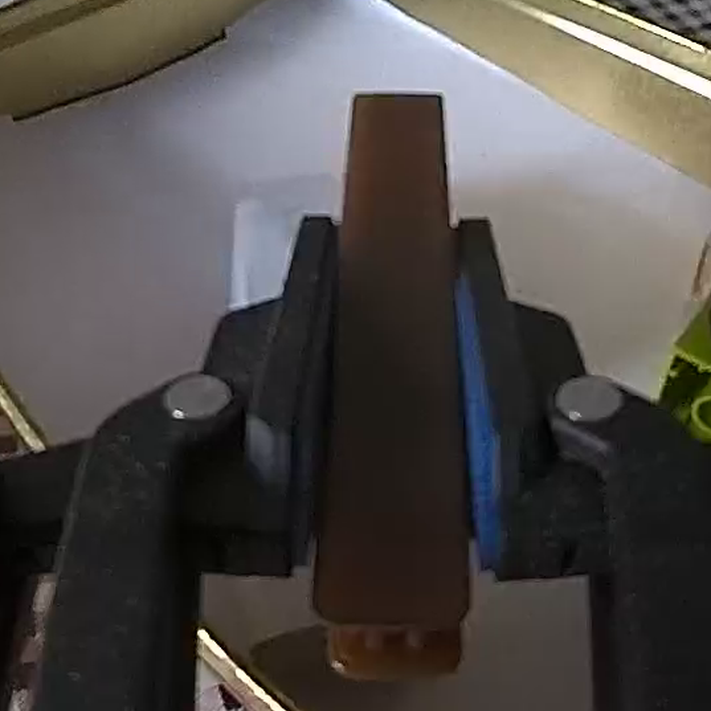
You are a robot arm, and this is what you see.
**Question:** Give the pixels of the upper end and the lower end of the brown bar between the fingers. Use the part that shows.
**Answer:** [399, 94] and [388, 677]

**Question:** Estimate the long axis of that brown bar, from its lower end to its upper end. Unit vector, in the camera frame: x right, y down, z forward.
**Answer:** x=0.05, y=-0.83, z=0.56

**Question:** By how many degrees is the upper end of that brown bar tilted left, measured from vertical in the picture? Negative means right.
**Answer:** -1

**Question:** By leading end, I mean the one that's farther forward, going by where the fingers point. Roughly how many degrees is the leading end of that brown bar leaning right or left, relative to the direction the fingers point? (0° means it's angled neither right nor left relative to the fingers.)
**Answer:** Right by 1°.

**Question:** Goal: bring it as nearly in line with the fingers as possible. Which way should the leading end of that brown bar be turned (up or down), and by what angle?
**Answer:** Turn it down by 18°.

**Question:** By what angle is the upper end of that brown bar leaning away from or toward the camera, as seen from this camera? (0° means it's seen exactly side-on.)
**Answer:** Away from the camera by 37°.

